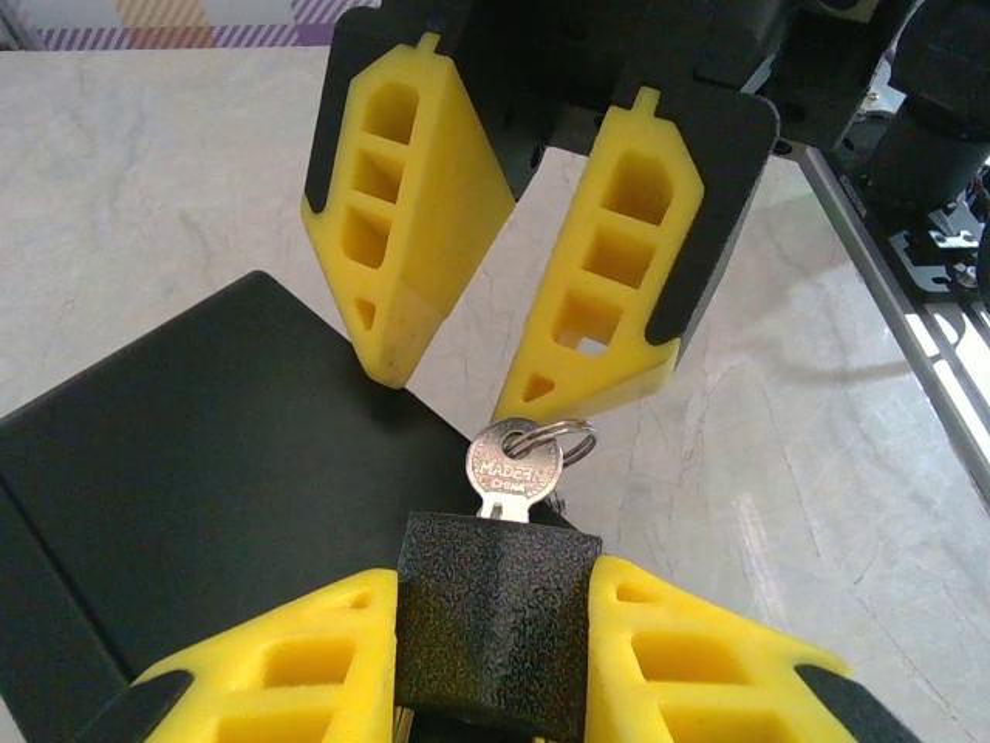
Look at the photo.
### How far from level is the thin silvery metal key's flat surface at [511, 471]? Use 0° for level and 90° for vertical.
6°.

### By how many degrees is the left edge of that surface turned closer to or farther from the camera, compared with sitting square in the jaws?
Farther by 2°.

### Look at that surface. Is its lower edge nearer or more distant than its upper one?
Nearer.

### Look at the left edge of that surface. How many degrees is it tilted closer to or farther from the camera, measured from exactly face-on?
0°.

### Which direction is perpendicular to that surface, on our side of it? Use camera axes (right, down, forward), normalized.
[-0.03, -0.51, -0.86]

